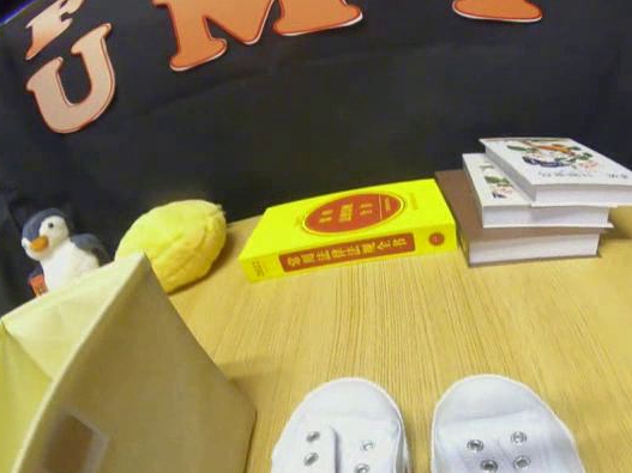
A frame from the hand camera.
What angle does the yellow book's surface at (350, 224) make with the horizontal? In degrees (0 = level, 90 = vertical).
3°.
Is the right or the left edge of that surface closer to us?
Right.
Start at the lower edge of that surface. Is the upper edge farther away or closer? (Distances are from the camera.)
Farther away.
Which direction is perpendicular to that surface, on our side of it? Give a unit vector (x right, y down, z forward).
(-0.28, -0.86, -0.42)
